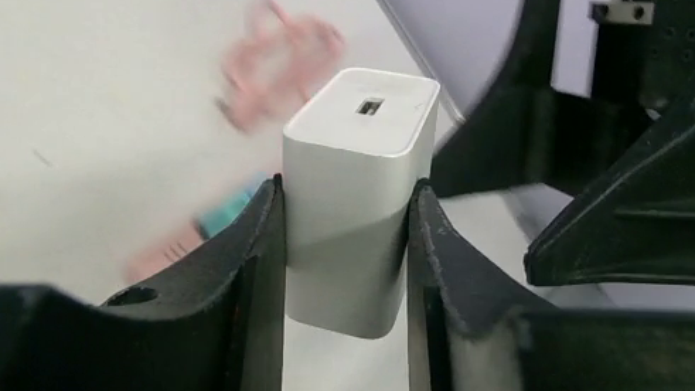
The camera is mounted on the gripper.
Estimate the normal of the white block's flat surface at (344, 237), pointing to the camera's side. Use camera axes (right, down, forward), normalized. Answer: (-0.22, 0.53, -0.82)
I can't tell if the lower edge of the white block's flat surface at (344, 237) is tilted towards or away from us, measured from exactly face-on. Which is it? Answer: Away
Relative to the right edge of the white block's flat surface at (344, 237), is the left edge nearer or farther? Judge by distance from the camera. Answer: Farther
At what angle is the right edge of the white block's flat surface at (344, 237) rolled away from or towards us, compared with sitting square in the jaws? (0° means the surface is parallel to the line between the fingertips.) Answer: 9 deg towards
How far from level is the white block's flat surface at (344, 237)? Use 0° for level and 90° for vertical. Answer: 77 deg
